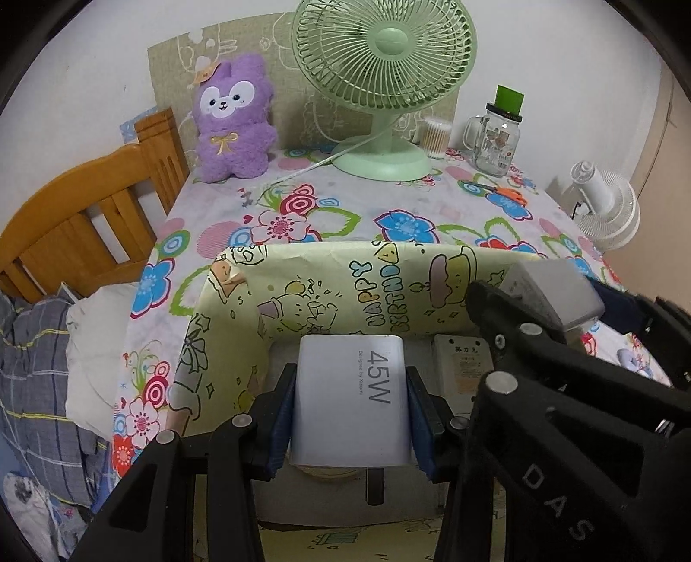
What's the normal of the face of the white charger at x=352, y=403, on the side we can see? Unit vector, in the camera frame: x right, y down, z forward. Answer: (-0.02, -0.65, -0.76)
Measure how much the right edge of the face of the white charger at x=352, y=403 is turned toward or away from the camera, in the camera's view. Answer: 0 degrees
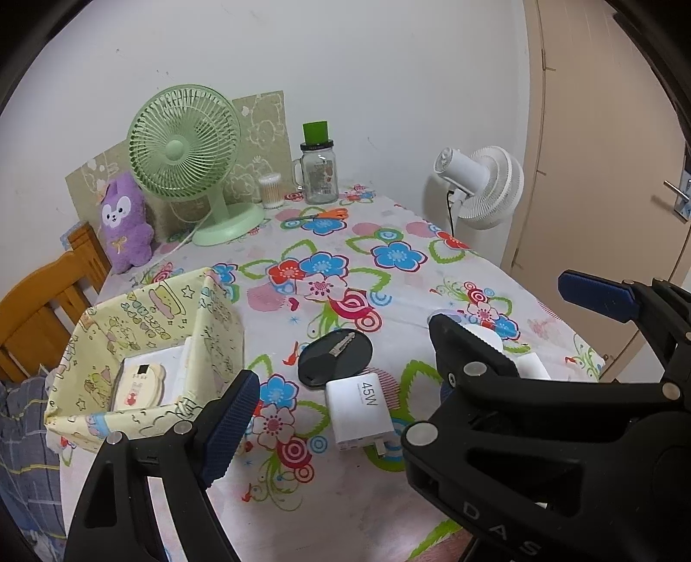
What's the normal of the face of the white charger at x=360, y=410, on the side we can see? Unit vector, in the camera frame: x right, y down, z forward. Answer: (-0.10, -0.77, -0.63)
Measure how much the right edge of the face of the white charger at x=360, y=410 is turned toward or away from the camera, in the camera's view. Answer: 4 degrees toward the camera
